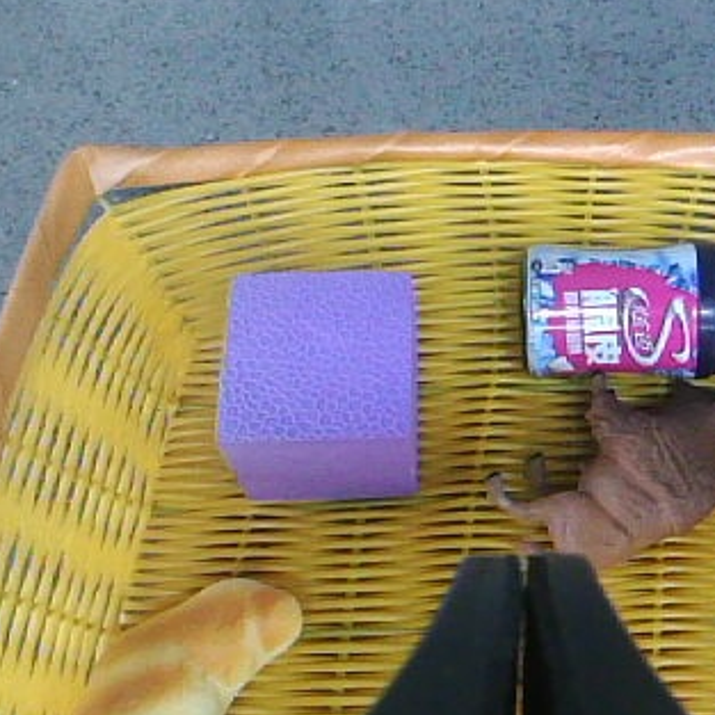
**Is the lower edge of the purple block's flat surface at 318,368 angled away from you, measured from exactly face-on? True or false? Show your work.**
Normal (right, down, forward): (-0.09, -0.44, -0.89)
Result: False

